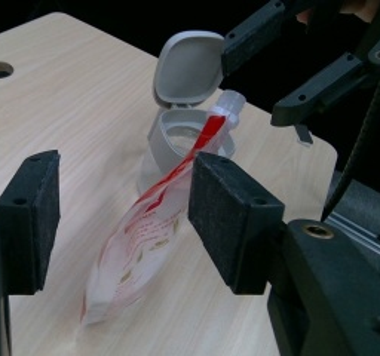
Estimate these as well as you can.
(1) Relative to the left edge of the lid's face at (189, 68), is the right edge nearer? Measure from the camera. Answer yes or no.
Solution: no
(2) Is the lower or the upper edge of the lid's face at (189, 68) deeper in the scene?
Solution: lower
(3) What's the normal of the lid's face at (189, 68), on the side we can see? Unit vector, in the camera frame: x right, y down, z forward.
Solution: [0.34, 0.77, -0.54]
